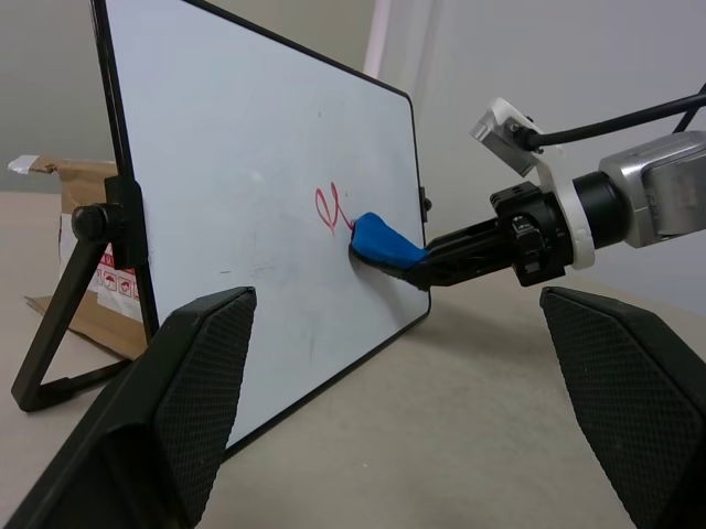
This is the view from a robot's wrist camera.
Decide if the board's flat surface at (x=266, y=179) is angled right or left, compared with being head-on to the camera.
right
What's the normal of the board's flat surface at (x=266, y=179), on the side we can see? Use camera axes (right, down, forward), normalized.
(0.84, -0.01, -0.54)
